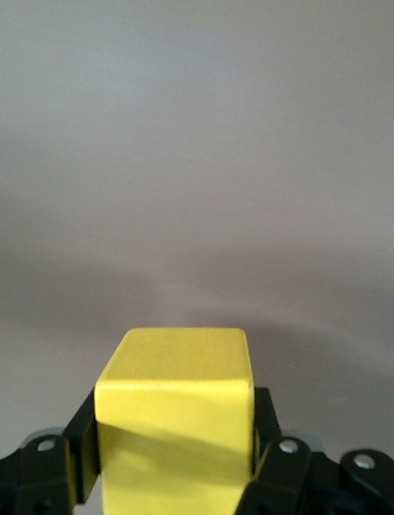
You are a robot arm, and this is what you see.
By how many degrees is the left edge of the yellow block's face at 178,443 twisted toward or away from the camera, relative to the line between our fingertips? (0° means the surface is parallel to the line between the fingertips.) 1° away
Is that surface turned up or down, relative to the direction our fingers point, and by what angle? 2° down
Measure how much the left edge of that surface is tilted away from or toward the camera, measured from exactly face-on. 5° away
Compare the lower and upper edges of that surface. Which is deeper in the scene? lower
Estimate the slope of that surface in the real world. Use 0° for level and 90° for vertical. 7°
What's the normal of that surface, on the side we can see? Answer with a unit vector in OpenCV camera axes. [-0.04, 0.14, -0.99]
